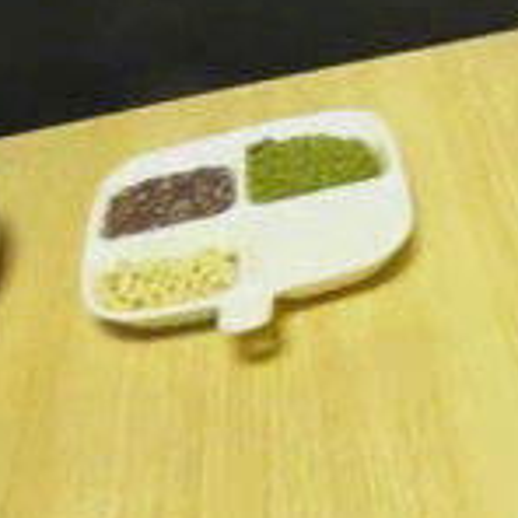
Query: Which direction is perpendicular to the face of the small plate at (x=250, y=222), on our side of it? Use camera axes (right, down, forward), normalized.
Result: (-0.29, -0.78, -0.56)
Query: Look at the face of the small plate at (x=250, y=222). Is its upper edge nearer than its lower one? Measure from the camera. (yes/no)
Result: No
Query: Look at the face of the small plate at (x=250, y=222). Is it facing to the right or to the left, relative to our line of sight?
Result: Left
